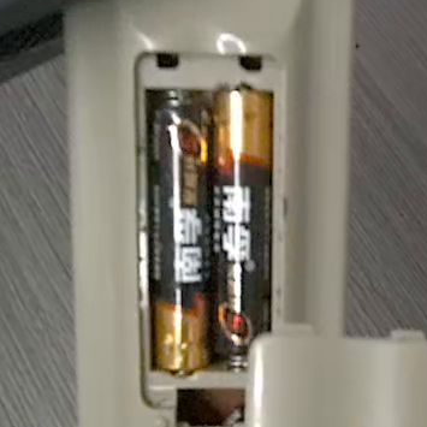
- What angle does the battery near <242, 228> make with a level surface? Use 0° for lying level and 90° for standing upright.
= 36 deg.
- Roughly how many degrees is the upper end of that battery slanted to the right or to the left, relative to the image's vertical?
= 0 deg.
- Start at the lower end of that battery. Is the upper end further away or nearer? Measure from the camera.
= Nearer.
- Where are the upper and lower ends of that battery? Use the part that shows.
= <241, 86> and <243, 367>
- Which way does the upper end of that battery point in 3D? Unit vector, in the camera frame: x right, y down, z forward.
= [-0.01, -0.99, -0.16]
